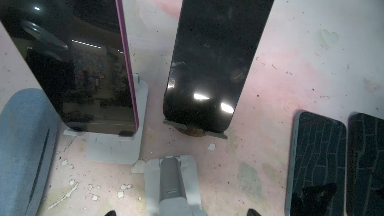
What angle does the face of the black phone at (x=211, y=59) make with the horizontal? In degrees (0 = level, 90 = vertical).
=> 34 degrees
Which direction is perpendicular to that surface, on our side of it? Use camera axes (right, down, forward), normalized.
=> [0.01, 0.17, -0.98]
